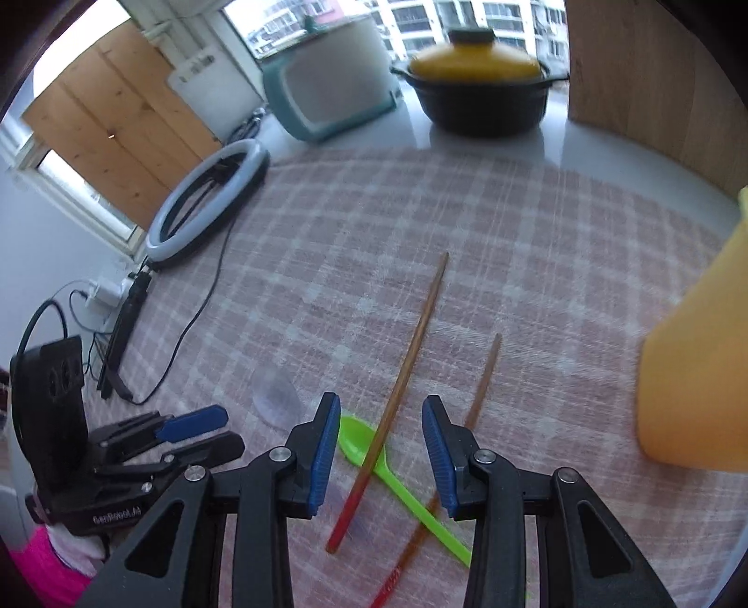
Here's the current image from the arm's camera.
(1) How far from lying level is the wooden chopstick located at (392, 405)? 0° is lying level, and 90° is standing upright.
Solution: 1°
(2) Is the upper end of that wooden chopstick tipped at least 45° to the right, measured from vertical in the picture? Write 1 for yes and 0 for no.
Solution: 0
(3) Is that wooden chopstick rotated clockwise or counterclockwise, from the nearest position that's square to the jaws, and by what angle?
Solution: 25° CW
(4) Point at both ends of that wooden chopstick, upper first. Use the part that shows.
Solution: (446, 252) and (329, 552)
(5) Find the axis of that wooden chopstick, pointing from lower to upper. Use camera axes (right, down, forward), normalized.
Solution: x=0.37, y=-0.87, z=0.33
